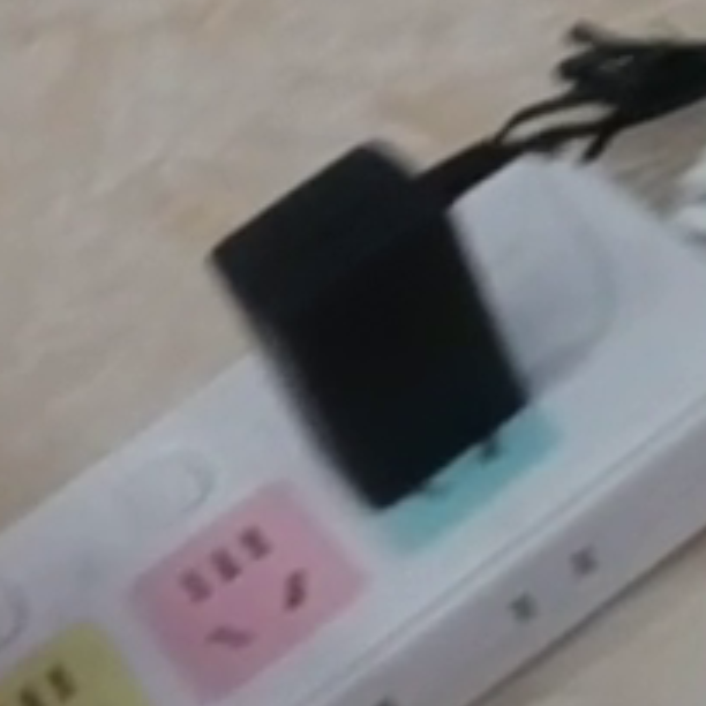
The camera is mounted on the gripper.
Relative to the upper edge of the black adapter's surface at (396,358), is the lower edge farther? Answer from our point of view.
yes
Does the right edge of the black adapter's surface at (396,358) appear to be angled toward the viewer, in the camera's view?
no
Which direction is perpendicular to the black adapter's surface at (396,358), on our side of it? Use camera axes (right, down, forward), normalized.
x=0.41, y=0.51, z=-0.76
